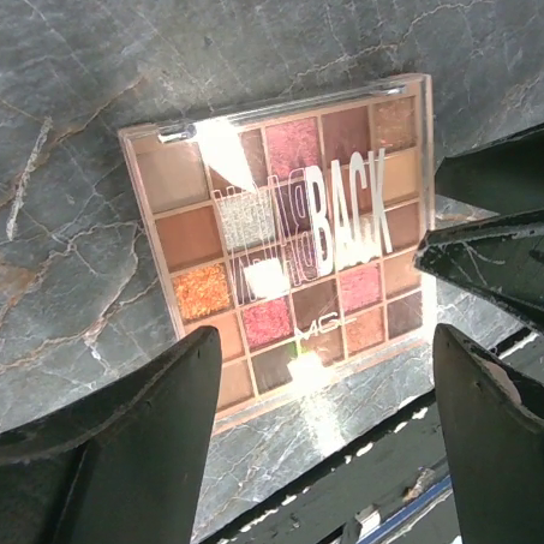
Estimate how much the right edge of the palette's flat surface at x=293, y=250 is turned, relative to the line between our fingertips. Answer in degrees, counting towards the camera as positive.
-29

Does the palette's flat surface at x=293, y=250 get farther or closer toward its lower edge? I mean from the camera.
farther

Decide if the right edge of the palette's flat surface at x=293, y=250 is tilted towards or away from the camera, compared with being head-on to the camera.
away from the camera

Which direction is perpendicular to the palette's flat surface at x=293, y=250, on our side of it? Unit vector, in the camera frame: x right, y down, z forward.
x=0.39, y=0.35, z=-0.85

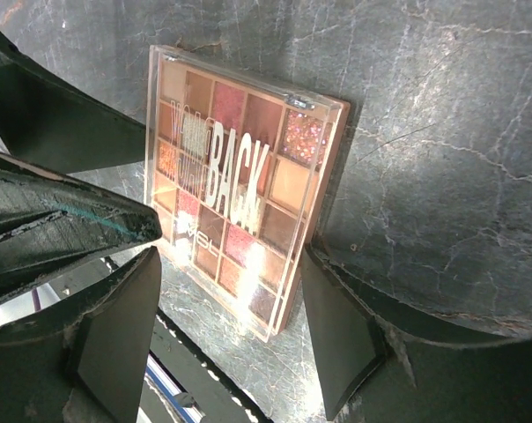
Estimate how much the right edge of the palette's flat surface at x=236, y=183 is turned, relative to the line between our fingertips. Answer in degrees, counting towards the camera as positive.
45

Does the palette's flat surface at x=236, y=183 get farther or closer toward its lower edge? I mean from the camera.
farther

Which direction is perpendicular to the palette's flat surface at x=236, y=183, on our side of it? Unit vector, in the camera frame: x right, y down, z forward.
x=-0.65, y=0.23, z=-0.73

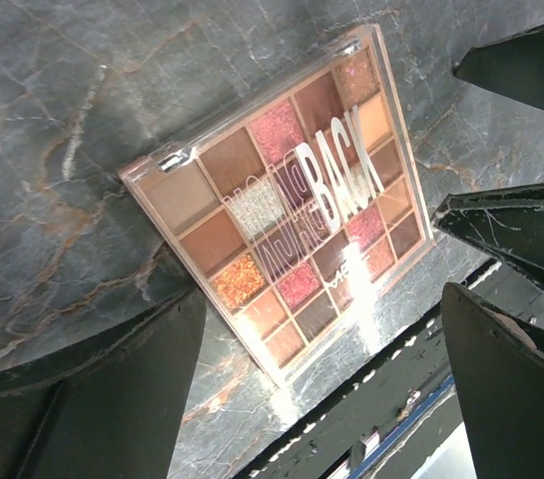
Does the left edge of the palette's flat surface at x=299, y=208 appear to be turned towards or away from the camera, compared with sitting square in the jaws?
towards the camera

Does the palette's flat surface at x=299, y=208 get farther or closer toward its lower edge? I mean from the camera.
farther

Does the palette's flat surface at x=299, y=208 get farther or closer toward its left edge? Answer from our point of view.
closer

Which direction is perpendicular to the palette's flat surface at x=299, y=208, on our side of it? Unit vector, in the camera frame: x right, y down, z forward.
x=0.51, y=0.31, z=-0.80

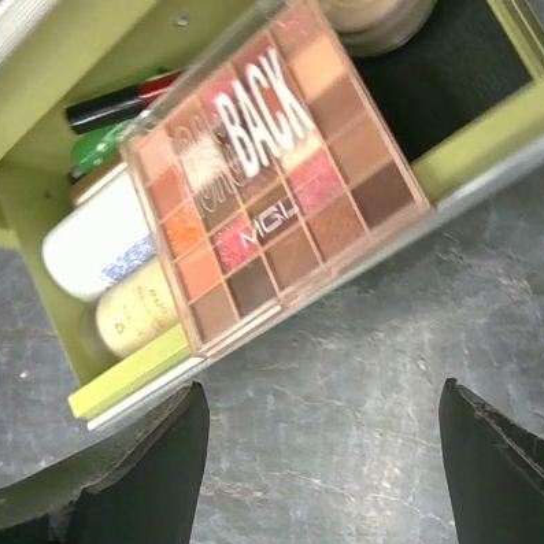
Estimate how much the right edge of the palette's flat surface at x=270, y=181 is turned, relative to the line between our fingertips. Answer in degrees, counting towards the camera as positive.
28

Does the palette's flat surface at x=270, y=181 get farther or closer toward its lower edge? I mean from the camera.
closer

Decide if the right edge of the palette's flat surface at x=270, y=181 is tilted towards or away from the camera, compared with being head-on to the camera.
towards the camera

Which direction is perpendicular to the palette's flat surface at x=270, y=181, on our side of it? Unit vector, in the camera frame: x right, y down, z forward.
x=-0.55, y=-0.15, z=-0.82

